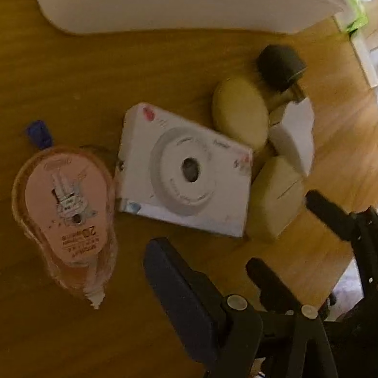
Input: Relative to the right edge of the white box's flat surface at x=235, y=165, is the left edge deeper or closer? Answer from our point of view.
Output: Closer
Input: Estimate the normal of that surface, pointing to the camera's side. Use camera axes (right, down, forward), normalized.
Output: (0.63, -0.06, -0.78)
